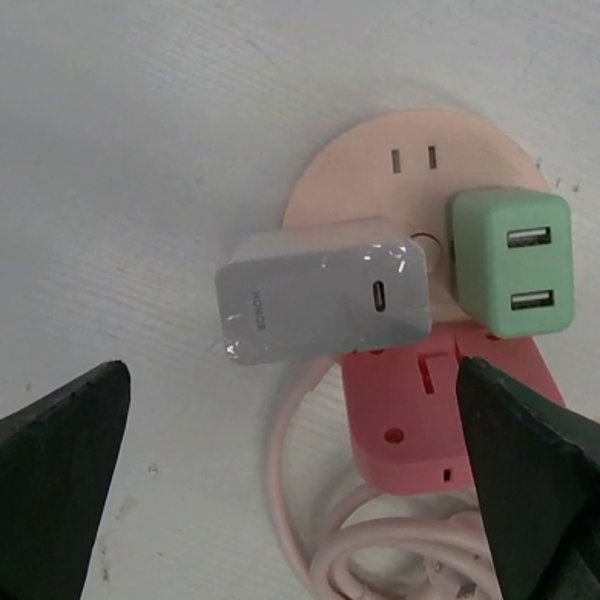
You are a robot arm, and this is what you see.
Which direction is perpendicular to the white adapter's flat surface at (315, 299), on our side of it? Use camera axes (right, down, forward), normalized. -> (-0.03, 0.27, -0.96)
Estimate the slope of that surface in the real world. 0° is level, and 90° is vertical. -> 3 degrees
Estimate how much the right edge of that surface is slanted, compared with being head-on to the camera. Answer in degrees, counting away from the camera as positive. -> 0
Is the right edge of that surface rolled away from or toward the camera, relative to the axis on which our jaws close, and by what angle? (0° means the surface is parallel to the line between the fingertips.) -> 0 degrees
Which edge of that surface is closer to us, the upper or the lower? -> upper
